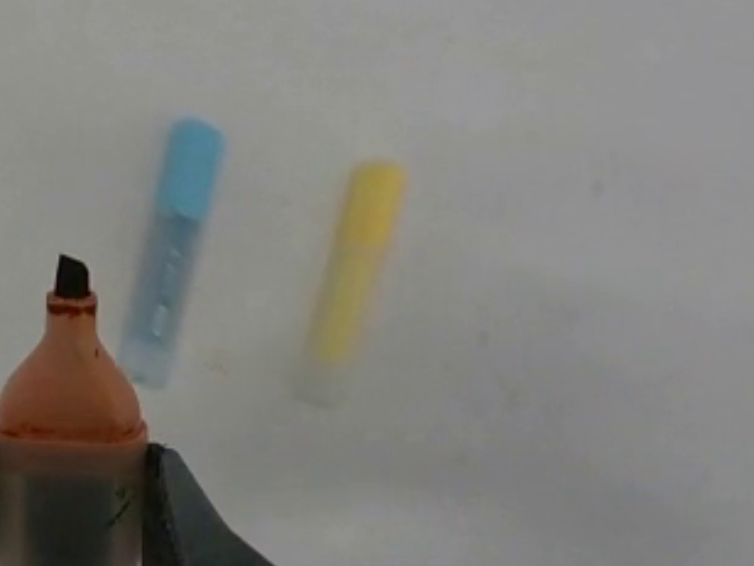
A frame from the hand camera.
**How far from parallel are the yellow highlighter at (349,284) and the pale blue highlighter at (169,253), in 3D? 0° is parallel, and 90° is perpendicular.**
3°.

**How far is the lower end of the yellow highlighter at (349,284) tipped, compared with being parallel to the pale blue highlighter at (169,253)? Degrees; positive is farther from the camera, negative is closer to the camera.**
-1

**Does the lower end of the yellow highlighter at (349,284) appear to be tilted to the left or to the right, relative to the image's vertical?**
Left.

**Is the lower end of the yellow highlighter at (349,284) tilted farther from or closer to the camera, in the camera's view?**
Closer.

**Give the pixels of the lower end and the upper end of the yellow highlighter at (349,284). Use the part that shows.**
(315,403) and (384,160)

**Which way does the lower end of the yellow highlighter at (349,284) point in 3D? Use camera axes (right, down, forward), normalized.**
[-0.25, 0.94, -0.22]

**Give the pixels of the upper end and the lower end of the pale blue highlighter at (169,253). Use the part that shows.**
(203,120) and (136,383)

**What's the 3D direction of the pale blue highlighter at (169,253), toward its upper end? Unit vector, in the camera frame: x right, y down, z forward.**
[0.21, -0.96, 0.20]

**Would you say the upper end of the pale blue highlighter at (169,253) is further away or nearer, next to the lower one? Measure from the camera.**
Further away.

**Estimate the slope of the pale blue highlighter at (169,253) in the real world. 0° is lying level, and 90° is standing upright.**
3°.

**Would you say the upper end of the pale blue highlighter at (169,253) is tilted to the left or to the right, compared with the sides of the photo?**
Right.

